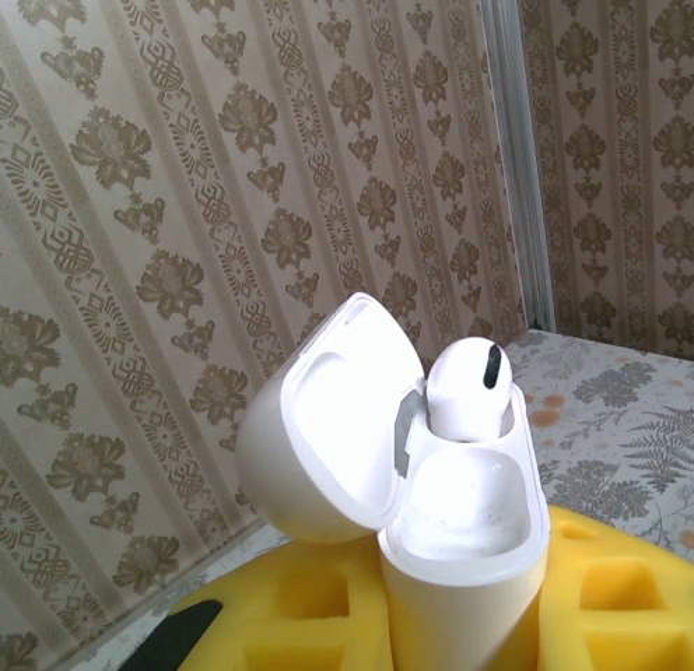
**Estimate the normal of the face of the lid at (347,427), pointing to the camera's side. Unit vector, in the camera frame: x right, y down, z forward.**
x=0.77, y=-0.54, z=-0.35

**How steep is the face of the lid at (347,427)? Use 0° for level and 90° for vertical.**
66°

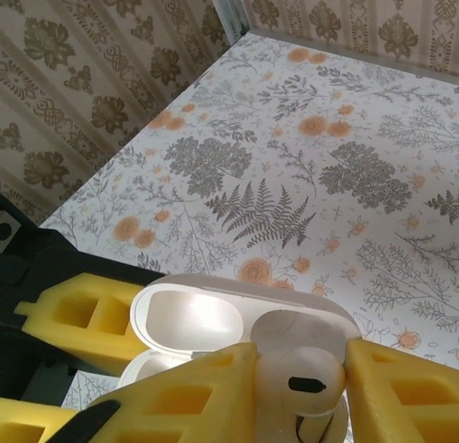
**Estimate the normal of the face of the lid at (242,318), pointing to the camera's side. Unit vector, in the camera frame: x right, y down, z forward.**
x=-0.26, y=0.33, z=-0.91

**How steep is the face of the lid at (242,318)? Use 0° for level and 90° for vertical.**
51°

